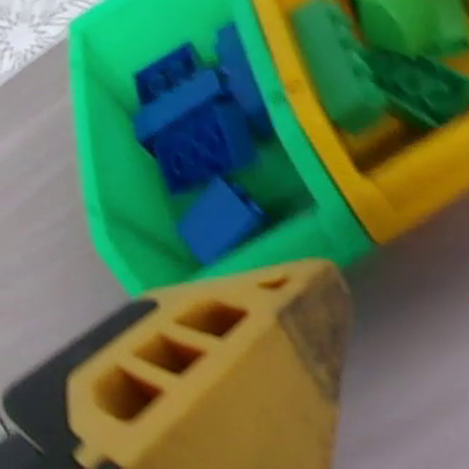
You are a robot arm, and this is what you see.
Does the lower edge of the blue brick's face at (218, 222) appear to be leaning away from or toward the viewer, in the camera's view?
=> Toward.
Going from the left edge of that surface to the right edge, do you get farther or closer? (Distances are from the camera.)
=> Closer.
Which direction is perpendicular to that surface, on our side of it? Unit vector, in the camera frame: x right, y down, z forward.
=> [-0.45, -0.27, -0.85]
